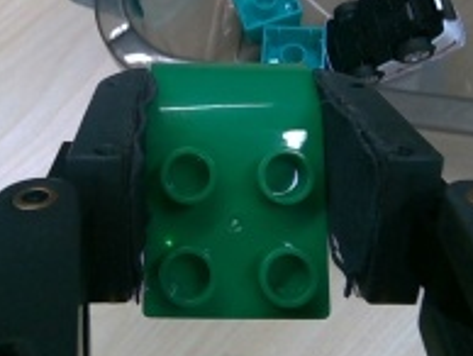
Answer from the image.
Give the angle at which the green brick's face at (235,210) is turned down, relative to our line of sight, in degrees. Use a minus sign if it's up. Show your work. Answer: Normal (right, down, forward): x=0.09, y=0.02, z=-1.00
Result: 4
